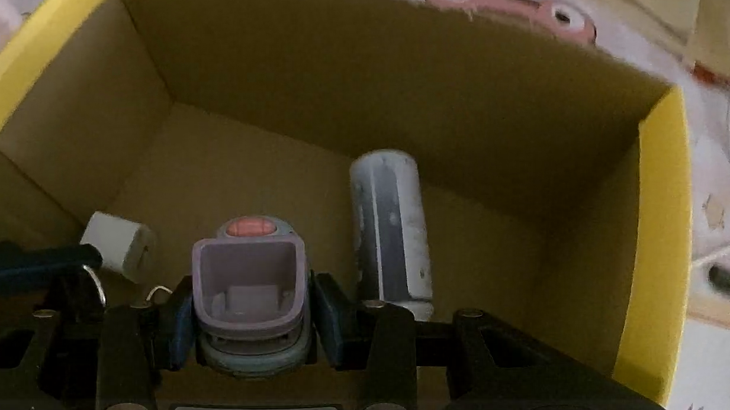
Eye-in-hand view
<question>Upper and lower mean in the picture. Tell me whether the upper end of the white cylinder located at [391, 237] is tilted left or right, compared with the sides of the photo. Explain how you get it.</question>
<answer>Ends: upper [377, 150]; lower [402, 324]
Result: left</answer>
